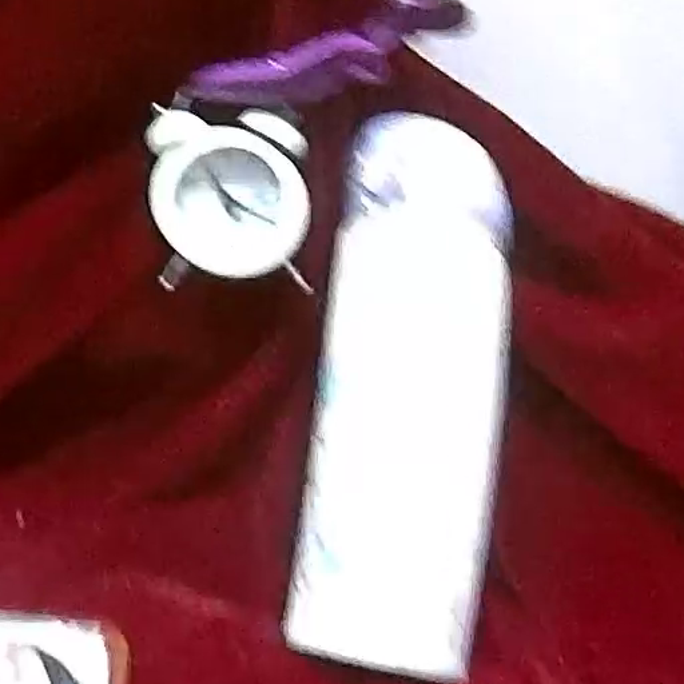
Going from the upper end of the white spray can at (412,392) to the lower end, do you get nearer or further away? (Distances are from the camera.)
nearer
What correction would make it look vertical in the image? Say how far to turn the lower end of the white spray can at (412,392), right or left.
turn it 5 degrees right
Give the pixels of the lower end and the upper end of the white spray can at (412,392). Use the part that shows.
(373,668) and (425,115)
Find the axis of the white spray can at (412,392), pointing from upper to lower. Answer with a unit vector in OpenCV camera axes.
[-0.12, 0.96, -0.24]
